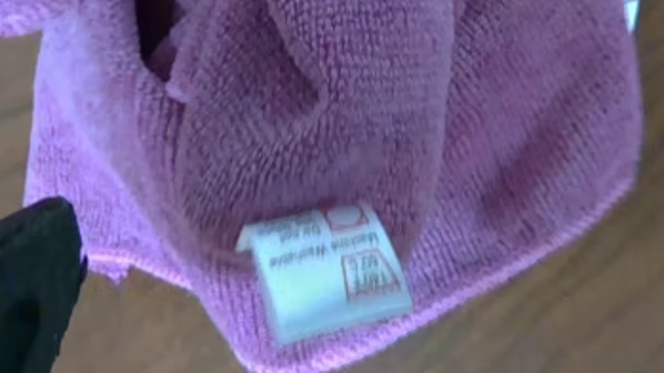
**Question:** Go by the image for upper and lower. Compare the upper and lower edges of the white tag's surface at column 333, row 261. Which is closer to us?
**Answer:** lower

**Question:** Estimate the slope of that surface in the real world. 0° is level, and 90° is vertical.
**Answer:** 35°

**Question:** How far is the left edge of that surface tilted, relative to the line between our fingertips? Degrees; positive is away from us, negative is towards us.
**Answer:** -5

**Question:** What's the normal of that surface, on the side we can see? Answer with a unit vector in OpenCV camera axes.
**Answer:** x=0.05, y=-0.57, z=-0.82

